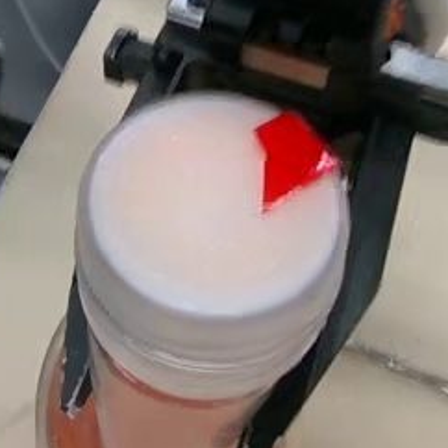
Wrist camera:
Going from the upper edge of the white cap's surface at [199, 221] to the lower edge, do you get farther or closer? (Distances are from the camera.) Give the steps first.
Normal (right, down, forward): (0.16, -0.45, -0.88)
Result: Closer
